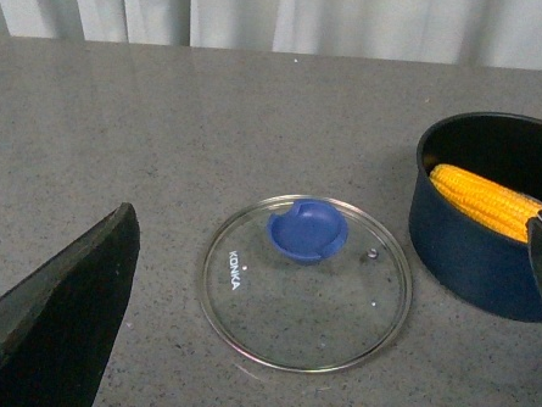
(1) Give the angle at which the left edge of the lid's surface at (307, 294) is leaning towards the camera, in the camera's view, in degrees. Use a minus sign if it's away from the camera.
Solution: 4
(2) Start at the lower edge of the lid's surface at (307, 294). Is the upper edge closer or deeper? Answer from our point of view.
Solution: deeper
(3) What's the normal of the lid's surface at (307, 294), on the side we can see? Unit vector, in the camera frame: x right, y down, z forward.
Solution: (0.00, -0.74, -0.67)
